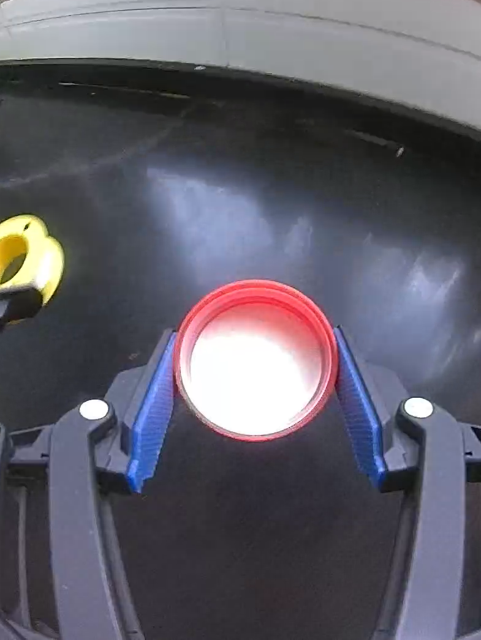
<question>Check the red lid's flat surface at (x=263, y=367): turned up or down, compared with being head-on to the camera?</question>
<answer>Up.</answer>
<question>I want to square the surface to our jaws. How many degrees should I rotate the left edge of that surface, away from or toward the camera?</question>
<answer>Turn it 1° away from the camera.</answer>
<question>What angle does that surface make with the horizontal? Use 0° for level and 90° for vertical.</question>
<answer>5°.</answer>
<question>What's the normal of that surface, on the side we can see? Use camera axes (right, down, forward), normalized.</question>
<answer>x=-0.03, y=-0.37, z=-0.93</answer>
